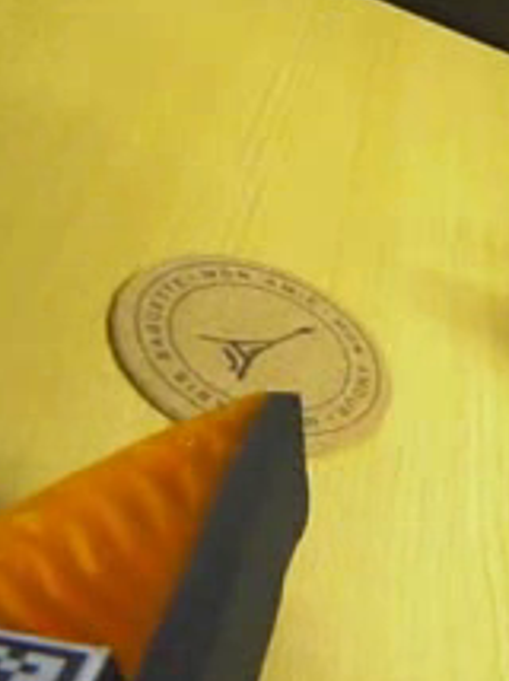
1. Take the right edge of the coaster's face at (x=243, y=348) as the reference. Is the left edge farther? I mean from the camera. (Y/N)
N
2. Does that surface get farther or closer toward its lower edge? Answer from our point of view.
Closer.
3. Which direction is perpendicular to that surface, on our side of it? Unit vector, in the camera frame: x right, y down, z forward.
[0.38, -0.66, -0.65]
